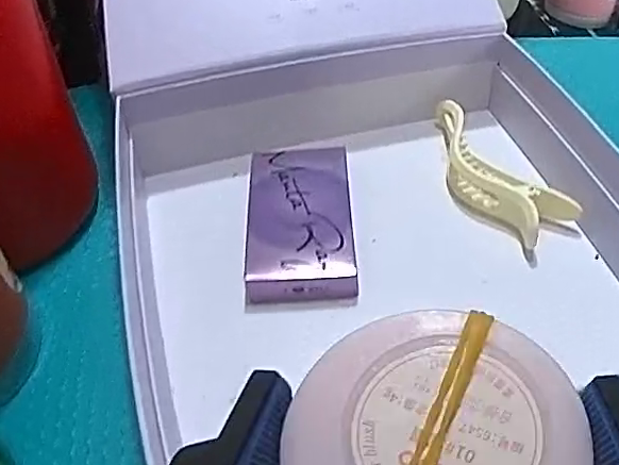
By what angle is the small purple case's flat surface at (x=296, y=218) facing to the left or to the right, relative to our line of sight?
5° left
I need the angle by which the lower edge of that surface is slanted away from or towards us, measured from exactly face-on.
45° towards
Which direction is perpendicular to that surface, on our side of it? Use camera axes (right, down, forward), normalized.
[-0.05, -0.68, -0.73]
